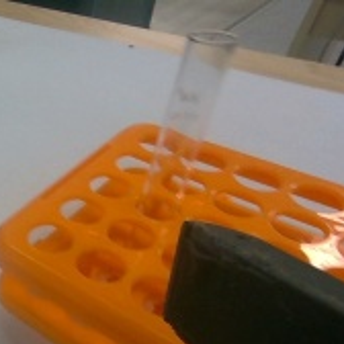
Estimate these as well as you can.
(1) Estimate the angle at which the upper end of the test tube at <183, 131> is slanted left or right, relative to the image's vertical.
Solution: right by 18 degrees
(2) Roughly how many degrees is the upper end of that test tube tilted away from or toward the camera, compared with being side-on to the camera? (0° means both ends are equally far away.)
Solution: toward the camera by 30 degrees
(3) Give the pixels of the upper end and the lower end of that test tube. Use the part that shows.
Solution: <215, 32> and <154, 219>
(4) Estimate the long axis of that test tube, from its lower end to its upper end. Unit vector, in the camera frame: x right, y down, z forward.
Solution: x=0.21, y=-0.81, z=-0.55
